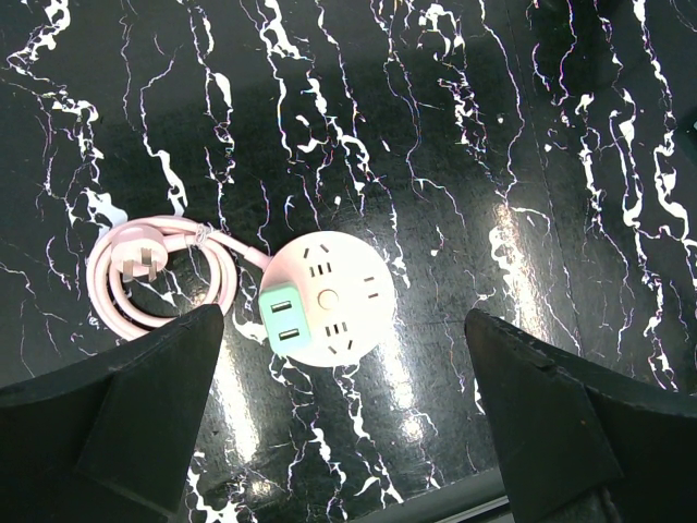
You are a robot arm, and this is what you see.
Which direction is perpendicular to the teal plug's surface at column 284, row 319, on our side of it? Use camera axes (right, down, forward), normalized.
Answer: x=0.12, y=0.02, z=-0.99
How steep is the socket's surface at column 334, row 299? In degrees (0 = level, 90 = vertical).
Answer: 0 degrees
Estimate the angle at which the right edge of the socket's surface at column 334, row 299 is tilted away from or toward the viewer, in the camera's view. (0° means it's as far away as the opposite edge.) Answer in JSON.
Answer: {"direction": "away", "degrees": 7}
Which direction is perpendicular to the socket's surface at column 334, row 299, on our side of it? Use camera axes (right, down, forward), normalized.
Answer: x=0.15, y=0.02, z=-0.99
